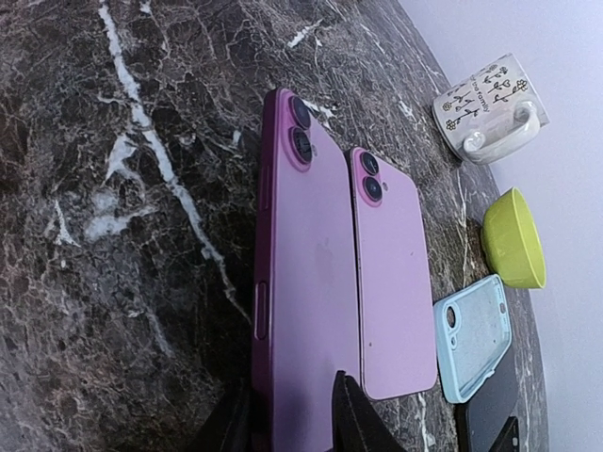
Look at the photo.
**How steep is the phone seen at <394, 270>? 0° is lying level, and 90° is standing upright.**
1°

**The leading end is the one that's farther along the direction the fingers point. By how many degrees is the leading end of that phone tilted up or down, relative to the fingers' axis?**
Up by 43°

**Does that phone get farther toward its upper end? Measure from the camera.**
Yes

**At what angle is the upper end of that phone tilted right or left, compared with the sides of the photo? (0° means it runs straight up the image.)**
Left by 5°

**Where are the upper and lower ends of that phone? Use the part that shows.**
<378, 144> and <401, 398>

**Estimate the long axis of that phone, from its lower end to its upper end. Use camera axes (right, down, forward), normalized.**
[-0.01, -0.93, 0.36]

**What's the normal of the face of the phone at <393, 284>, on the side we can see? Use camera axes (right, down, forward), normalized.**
[0.64, -0.29, -0.71]

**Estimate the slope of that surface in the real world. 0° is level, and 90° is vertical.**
3°

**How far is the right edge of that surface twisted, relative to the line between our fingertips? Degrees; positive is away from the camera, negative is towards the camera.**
39

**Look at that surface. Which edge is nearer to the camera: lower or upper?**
The lower edge

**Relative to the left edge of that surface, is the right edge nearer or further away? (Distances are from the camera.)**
Further away

